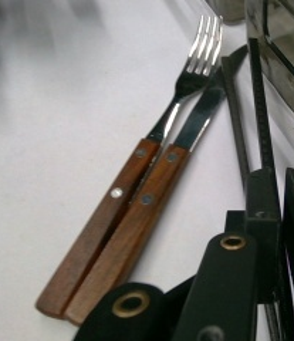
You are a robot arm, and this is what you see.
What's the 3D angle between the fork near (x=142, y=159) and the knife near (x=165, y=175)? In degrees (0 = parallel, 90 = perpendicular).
2°
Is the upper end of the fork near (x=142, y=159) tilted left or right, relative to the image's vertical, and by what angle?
32° right
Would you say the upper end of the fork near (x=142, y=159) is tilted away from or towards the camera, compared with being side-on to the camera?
away from the camera
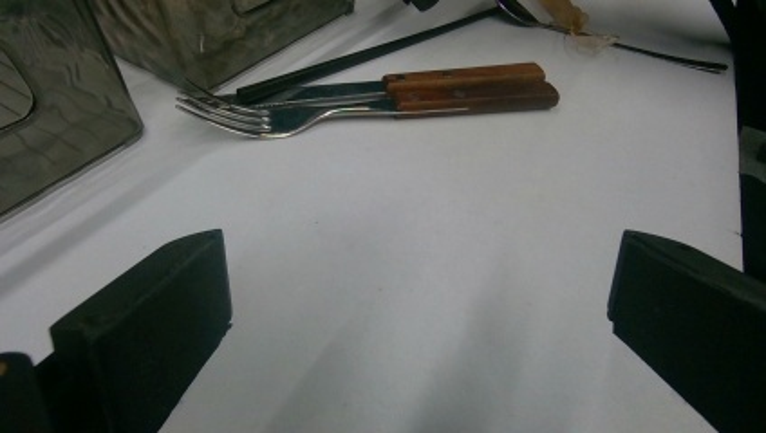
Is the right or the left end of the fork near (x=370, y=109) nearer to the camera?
the left end
